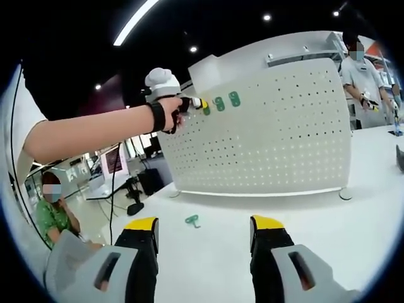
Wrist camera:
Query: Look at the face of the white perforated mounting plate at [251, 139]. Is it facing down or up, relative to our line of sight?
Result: down
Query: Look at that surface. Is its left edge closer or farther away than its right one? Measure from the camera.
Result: farther away
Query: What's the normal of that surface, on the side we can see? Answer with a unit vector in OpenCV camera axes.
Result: x=-0.56, y=0.31, z=-0.77
